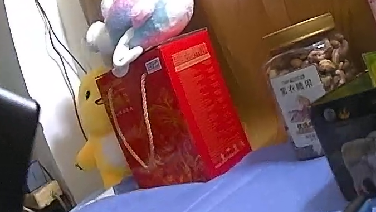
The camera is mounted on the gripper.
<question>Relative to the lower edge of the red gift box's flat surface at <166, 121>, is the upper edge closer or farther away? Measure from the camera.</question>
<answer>Closer.</answer>
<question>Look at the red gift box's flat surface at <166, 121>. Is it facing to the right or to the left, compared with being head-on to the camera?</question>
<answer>To the left.</answer>
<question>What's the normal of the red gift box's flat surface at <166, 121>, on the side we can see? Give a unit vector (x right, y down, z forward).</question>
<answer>(-0.67, 0.34, -0.65)</answer>
